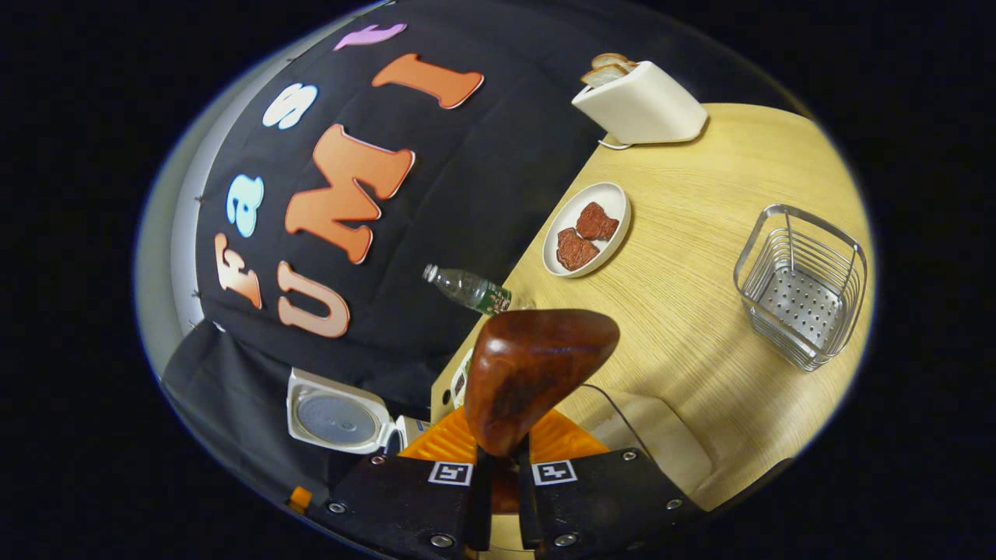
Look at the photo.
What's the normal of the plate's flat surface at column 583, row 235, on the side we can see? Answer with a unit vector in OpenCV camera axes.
(-0.84, -0.39, -0.37)
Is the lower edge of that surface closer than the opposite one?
Yes.
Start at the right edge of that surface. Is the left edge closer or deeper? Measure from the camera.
Deeper.
